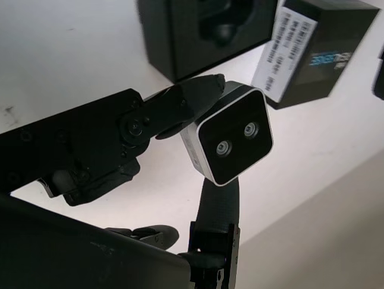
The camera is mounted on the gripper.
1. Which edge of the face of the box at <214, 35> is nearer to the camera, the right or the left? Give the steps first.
Normal (right, down, forward): [0.55, 0.59, -0.59]
Result: Left
